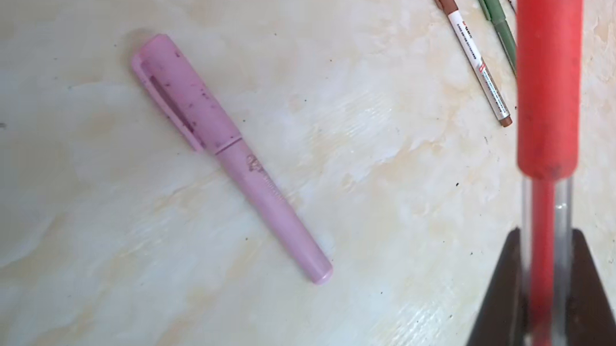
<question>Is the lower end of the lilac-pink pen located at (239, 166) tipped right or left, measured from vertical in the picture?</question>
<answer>Right</answer>
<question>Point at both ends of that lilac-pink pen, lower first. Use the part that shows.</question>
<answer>(329, 278) and (140, 42)</answer>
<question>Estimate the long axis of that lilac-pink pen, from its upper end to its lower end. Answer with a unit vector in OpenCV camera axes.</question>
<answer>[0.60, 0.78, 0.14]</answer>
